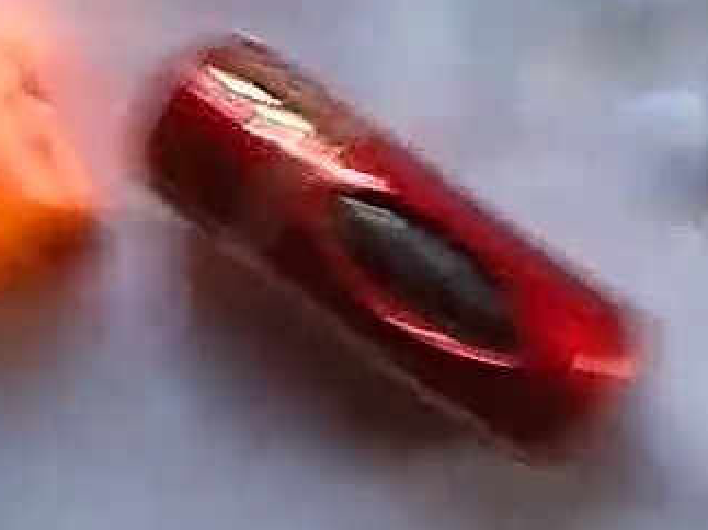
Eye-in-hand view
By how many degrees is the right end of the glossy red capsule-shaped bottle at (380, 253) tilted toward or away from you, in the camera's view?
Toward me by 9 degrees
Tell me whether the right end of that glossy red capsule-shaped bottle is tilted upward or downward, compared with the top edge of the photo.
Downward
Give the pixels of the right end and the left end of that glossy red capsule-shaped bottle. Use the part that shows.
(605, 413) and (161, 83)
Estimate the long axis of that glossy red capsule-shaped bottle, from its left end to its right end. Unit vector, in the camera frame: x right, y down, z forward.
(0.77, 0.61, -0.15)
